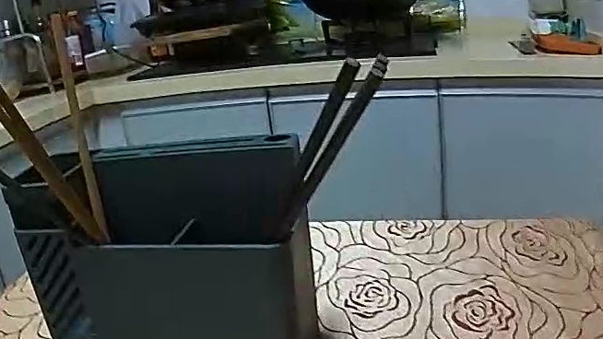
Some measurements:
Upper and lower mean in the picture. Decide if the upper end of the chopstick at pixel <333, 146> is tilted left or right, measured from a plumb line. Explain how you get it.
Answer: Ends: upper <387, 58>; lower <277, 234>
Axis, lower to upper (right, down, forward): [0.42, -0.70, -0.58]
Up: [-0.11, -0.95, -0.31]
Result: right
